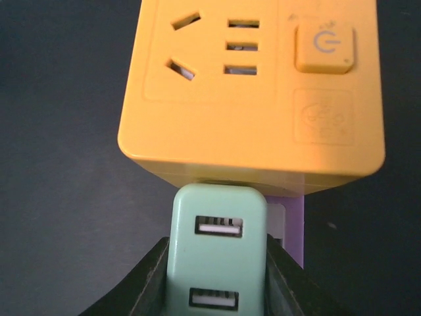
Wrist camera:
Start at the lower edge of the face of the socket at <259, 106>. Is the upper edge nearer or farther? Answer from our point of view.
Farther

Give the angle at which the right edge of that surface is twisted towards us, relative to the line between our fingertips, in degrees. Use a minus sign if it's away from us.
2

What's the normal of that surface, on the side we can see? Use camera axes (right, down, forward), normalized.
(-0.04, -0.22, -0.97)

